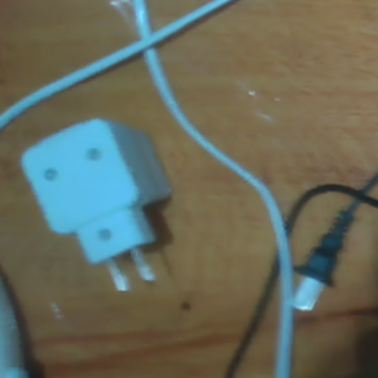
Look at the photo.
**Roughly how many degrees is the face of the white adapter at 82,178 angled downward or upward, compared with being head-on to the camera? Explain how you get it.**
Normal (right, down, forward): (-0.38, 0.03, -0.93)
Result: Down by 1°.

